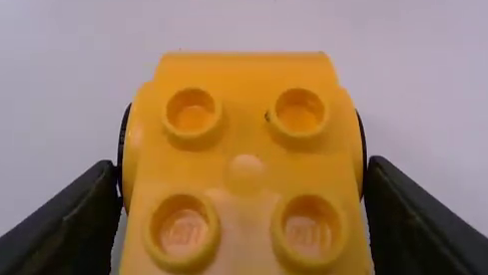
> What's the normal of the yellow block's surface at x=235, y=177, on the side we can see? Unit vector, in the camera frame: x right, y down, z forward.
[0.02, -0.44, -0.90]
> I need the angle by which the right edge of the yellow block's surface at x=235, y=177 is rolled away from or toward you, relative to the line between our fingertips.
2° away.
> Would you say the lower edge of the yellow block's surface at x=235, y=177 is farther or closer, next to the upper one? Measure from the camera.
Closer.
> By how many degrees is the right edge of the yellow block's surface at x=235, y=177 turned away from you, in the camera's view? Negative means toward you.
0
